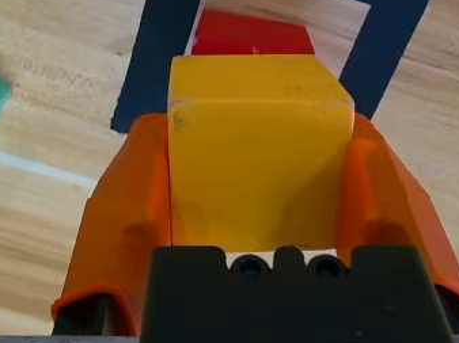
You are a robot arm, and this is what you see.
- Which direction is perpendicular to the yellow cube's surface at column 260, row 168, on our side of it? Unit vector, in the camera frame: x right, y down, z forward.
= [0.06, 0.49, -0.87]
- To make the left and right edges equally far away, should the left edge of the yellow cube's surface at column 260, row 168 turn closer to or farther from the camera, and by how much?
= Turn it farther from the camera by 7°.
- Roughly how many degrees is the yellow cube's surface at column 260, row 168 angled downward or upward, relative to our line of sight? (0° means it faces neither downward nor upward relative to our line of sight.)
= Down by 29°.
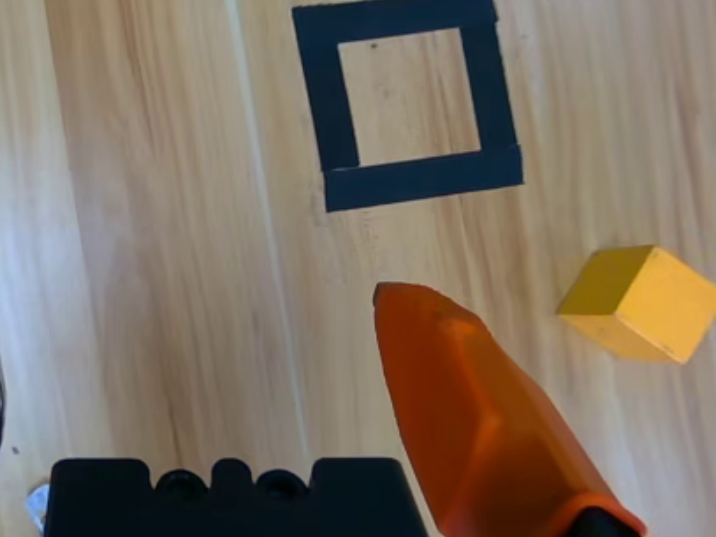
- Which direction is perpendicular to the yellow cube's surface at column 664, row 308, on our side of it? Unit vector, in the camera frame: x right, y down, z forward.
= [0.34, -0.05, -0.94]
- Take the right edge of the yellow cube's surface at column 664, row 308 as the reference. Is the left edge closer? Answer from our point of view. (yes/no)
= Yes.
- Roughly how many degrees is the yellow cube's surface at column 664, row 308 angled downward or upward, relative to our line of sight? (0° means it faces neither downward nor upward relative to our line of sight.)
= 0°.
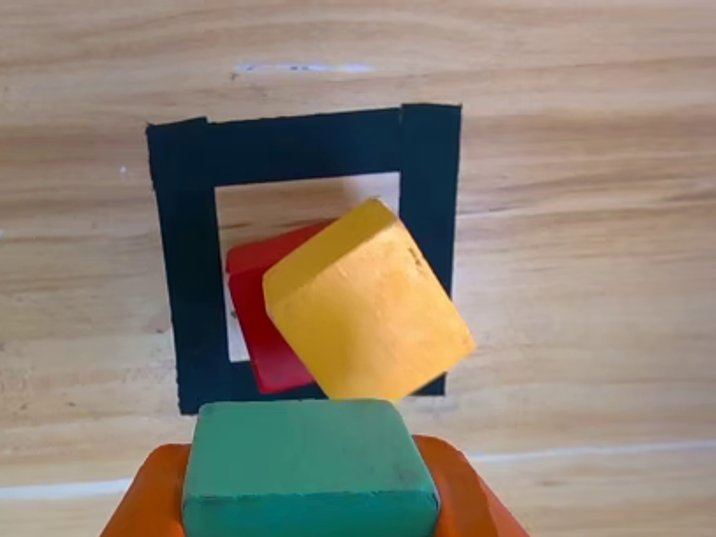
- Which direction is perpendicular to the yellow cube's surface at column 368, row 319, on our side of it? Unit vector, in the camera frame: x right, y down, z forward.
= [0.09, 0.24, -0.97]
